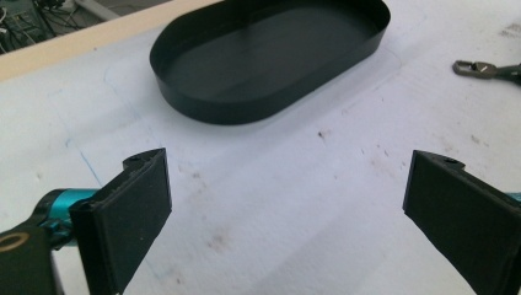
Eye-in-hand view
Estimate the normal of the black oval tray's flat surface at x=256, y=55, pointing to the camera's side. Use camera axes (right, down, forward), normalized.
(0.06, -0.57, -0.82)
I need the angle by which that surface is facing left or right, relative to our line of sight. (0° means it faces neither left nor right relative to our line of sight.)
5 degrees right
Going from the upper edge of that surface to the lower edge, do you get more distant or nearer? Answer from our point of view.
nearer
